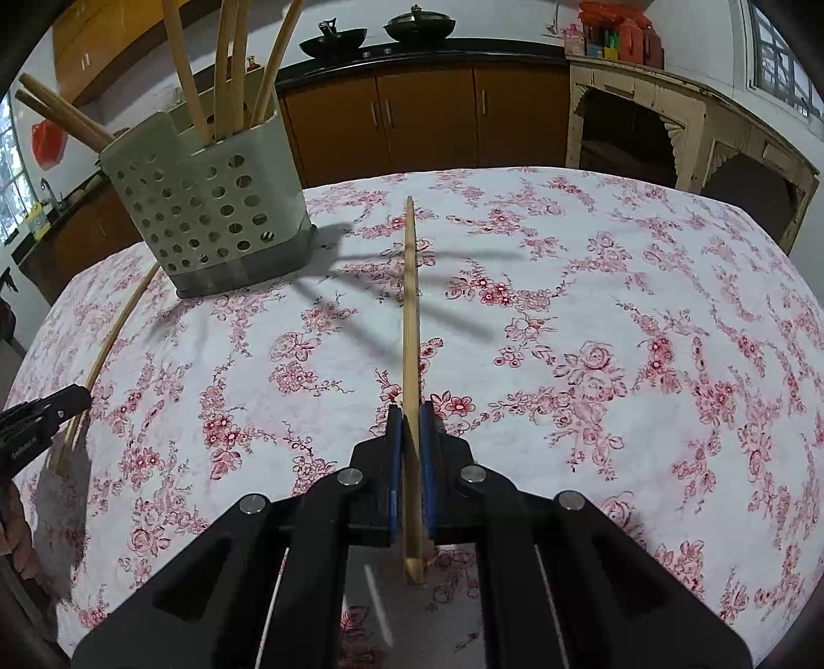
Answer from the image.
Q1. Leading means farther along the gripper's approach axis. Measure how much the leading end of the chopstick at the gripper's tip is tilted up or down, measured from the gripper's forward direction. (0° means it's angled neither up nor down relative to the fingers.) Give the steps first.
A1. Ends: upper (410, 197); lower (412, 583)
Axis, lower to upper (right, down, forward): (-0.01, -0.77, 0.64)
Fingers: (0.00, -0.26, 0.97)
Result: up by 35°

